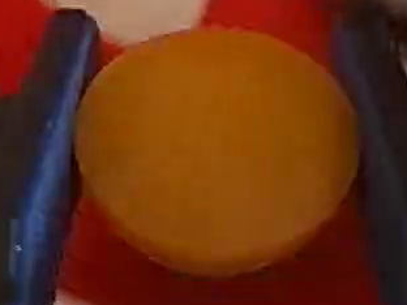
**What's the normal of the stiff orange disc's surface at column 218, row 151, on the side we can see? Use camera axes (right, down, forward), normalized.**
[-0.01, -0.40, -0.92]

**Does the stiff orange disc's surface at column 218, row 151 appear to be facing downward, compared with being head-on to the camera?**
no

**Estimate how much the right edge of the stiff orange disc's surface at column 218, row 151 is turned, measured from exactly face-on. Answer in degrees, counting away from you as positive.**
0

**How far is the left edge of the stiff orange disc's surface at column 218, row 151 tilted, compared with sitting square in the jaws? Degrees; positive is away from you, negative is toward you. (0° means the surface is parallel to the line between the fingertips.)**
0

